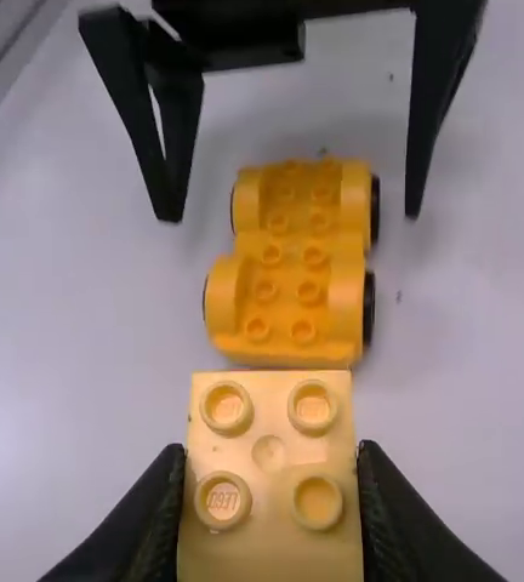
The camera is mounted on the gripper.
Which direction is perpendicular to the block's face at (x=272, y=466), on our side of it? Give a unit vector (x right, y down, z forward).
[-0.08, -0.42, -0.90]
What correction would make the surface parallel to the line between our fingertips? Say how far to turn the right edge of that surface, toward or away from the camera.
turn it 3° away from the camera
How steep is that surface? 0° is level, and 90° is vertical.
11°
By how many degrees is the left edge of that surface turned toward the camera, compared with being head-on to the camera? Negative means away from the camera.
-4
